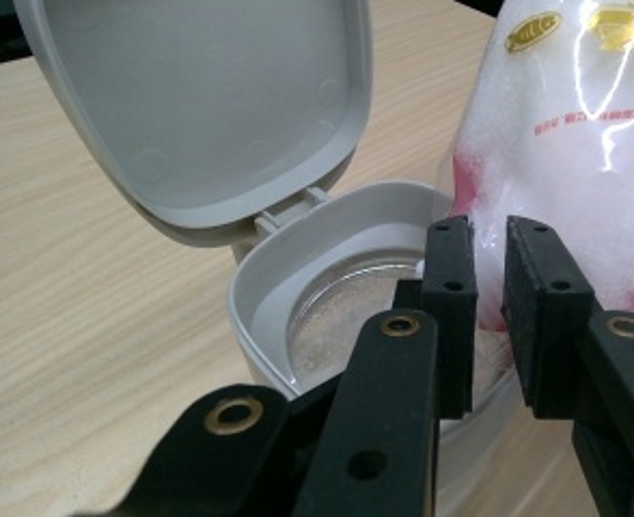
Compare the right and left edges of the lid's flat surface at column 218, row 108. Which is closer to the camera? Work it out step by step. Normal (right, down, forward): (0.63, 0.44, -0.64)
Result: Left
